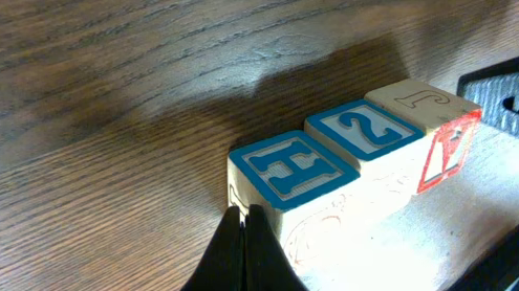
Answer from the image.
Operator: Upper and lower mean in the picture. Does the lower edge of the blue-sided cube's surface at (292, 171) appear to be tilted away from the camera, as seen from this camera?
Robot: no
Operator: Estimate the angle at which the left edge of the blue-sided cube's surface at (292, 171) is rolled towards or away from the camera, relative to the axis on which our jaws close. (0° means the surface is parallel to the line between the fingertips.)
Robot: 2° away
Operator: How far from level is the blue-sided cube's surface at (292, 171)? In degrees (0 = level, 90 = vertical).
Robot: 89°
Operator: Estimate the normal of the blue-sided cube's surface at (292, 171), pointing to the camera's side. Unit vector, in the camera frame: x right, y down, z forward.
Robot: x=0.00, y=-0.80, z=-0.60
